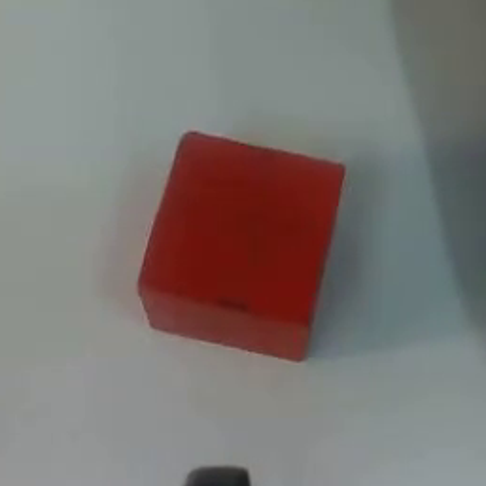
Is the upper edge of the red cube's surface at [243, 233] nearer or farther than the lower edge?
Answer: farther
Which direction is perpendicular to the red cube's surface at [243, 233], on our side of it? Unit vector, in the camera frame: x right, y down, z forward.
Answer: [-0.03, -0.32, -0.95]
